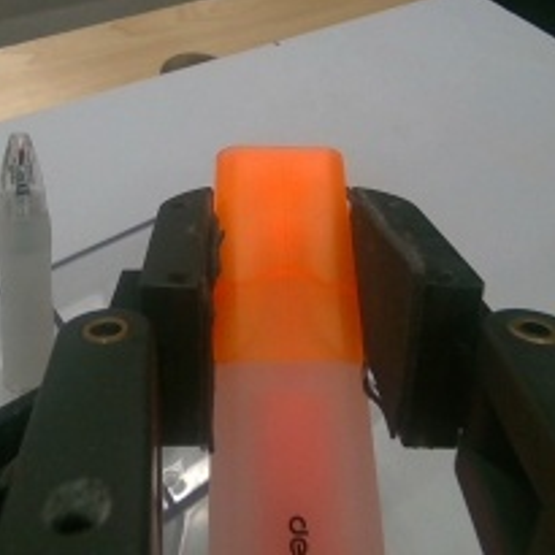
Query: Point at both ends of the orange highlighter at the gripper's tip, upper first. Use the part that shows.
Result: (279, 145) and (296, 554)
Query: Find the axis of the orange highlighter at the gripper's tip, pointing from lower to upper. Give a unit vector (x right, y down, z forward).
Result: x=-0.03, y=-0.86, z=0.51
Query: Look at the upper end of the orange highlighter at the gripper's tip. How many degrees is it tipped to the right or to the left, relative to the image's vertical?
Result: 2 degrees to the left
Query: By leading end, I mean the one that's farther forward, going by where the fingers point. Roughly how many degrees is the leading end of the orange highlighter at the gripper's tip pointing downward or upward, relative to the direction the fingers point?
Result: 37 degrees upward
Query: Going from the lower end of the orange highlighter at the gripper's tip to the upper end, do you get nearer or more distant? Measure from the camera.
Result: more distant
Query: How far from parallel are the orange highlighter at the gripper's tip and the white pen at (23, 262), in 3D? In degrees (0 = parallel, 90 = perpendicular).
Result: 50 degrees
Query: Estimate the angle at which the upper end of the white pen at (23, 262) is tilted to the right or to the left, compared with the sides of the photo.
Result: 2 degrees to the left
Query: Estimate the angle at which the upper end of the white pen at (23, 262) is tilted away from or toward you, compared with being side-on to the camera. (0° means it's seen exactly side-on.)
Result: 19 degrees toward me
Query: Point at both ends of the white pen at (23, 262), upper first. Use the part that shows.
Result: (18, 133) and (29, 392)
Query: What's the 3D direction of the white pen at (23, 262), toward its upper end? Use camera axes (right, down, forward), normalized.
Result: x=0.08, y=-0.94, z=-0.33
